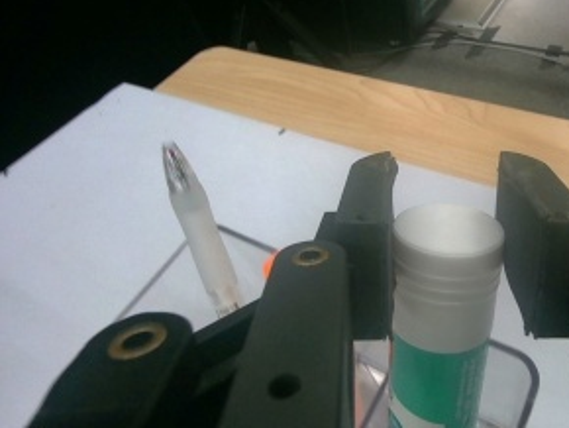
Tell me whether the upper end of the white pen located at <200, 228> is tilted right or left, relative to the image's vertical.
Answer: left
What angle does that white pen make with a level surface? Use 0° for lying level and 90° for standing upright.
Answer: 58°
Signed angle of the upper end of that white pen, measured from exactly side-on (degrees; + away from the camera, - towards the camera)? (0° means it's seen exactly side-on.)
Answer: -18
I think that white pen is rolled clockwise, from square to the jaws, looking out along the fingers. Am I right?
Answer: no
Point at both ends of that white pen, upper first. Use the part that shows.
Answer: <168, 142> and <232, 312>
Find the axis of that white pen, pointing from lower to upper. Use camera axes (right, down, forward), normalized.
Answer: (-0.27, -0.91, -0.31)
